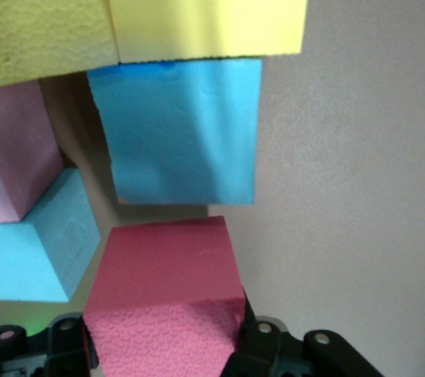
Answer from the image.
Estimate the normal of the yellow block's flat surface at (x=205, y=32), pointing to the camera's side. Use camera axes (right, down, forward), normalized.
[-0.04, 0.57, -0.82]
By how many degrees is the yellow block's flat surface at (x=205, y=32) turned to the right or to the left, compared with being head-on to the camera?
To the left by 3 deg.
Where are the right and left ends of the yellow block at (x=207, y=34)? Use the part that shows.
(x=303, y=31) and (x=114, y=36)
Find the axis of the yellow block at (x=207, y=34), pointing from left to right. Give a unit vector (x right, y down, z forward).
[1.00, 0.02, -0.03]
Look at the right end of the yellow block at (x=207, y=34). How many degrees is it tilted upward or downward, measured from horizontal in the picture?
Upward by 1 deg.
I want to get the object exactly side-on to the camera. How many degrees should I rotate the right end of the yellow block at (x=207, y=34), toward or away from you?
Turn it away from me by 3 deg.
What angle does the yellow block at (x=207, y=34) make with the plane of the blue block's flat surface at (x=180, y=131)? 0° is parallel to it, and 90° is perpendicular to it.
0 deg.
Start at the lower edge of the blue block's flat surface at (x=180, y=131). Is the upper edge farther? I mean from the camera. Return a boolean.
False
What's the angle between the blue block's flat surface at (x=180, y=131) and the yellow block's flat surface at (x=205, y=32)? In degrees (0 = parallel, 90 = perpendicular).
2 deg.
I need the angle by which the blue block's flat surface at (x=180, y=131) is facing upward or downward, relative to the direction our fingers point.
Downward by 28 deg.
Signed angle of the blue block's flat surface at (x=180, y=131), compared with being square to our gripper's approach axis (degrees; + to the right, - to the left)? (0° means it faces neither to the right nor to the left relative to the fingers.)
-7
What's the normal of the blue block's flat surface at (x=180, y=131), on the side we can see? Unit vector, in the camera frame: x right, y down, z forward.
[-0.04, 0.53, -0.85]
